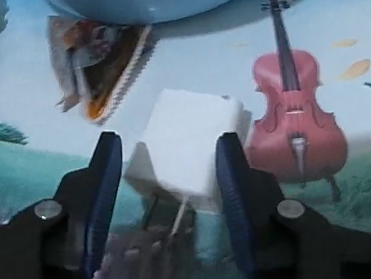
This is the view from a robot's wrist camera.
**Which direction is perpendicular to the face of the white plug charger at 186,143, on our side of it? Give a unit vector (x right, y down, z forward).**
(-0.21, -0.45, -0.87)

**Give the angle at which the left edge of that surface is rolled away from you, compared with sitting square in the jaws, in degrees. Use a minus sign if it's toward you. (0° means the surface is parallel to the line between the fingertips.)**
14

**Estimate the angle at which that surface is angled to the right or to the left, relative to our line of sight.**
13° left

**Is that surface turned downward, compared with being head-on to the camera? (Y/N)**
N

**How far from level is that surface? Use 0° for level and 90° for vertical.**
2°

